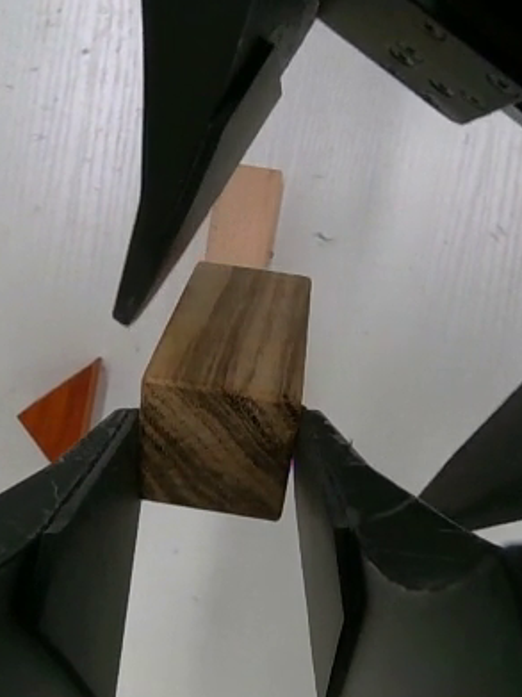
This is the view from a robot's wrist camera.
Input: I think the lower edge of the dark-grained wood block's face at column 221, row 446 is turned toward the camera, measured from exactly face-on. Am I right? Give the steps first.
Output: Normal (right, down, forward): (-0.10, 0.47, -0.88)
Result: No
